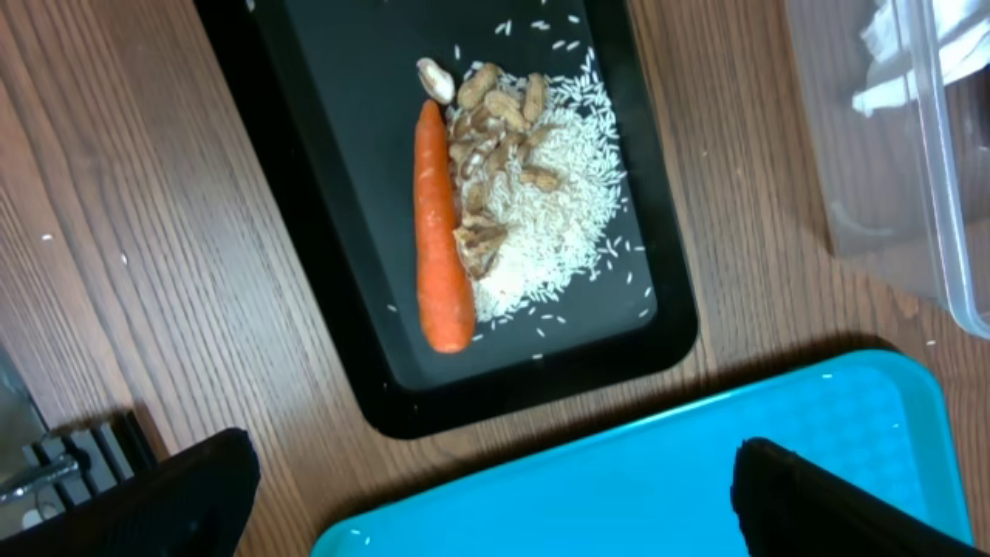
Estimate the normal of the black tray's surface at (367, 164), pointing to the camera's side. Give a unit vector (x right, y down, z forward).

(-0.03, 0.24, -0.97)

